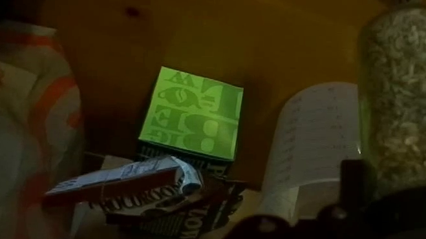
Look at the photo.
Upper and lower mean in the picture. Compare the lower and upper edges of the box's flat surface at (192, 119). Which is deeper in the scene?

The upper edge.

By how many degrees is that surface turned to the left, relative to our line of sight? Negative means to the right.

-14

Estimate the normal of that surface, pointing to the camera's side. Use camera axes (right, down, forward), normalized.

(0.22, -0.61, -0.76)

